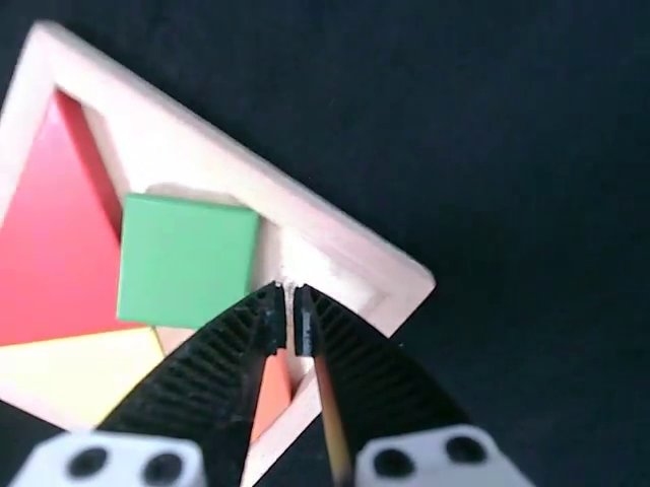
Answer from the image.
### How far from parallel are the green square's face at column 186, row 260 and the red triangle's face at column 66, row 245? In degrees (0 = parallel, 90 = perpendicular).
4°

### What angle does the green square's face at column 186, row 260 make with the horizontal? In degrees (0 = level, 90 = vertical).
3°

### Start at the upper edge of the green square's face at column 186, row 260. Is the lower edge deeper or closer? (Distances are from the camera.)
deeper

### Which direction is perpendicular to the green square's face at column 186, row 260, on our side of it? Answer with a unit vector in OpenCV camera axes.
[-0.04, 0.32, -0.95]

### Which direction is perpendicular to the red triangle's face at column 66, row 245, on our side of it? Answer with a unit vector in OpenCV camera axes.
[-0.05, 0.39, -0.92]

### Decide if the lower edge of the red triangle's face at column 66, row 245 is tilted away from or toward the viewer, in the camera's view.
away

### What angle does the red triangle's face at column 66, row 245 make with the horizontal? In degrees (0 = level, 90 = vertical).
1°

